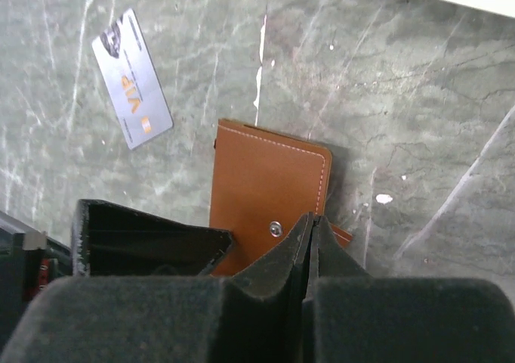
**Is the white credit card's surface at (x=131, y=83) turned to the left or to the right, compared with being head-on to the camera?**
left

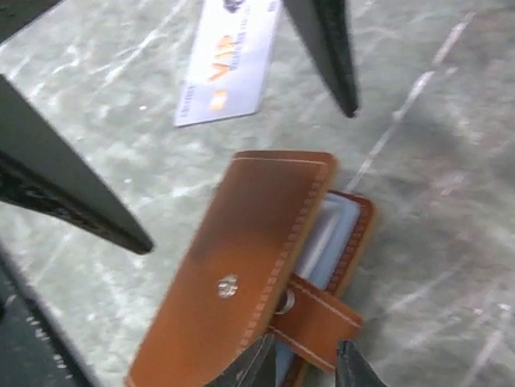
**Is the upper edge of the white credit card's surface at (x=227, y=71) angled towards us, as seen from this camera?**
no

